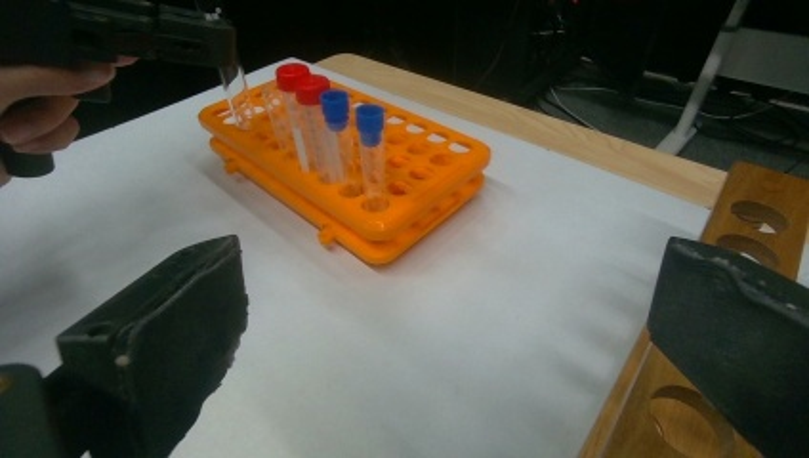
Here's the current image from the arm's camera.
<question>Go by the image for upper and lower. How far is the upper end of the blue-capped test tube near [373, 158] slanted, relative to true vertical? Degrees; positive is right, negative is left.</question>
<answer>2</answer>
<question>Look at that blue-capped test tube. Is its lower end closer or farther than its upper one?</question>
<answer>Farther.</answer>
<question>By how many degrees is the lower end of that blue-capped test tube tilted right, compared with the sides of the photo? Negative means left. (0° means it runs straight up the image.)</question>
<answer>4</answer>
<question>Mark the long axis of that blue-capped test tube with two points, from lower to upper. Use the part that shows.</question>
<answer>[376, 211] and [369, 103]</answer>
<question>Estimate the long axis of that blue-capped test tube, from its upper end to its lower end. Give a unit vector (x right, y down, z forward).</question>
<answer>x=0.01, y=0.72, z=0.69</answer>
